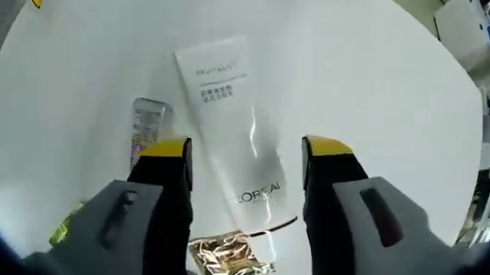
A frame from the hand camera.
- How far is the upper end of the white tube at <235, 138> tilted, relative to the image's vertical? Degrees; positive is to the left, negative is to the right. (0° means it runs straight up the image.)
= 19
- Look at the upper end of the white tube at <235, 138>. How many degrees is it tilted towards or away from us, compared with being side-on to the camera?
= 5 deg towards
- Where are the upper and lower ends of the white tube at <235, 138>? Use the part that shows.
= <206, 43> and <270, 228>
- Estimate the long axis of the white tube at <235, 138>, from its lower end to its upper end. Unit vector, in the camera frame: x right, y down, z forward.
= [-0.31, -0.95, -0.08]
